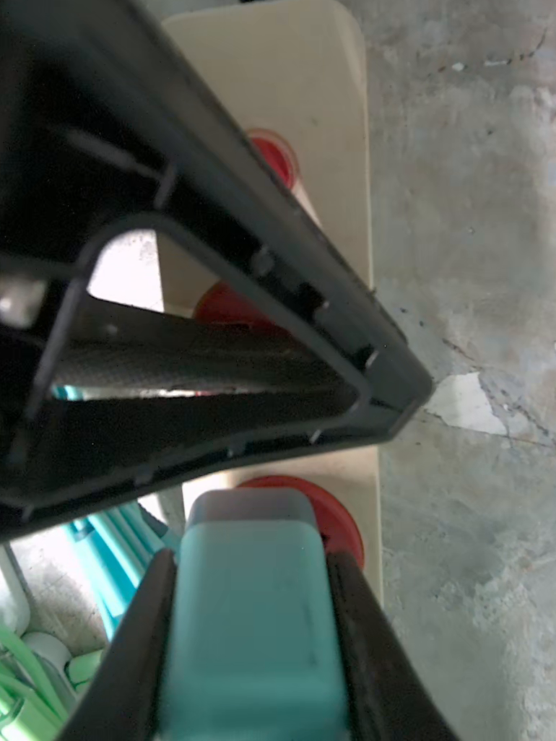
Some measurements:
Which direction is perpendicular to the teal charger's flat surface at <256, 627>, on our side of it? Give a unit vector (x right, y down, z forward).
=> (-0.01, -0.87, -0.49)
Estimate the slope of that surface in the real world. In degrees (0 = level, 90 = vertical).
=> 78 degrees.
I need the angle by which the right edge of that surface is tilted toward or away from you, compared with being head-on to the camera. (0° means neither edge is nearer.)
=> Toward by 2 degrees.
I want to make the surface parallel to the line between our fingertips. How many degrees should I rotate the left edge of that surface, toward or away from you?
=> Turn it toward me by 3 degrees.
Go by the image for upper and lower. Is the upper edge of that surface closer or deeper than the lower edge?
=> Deeper.
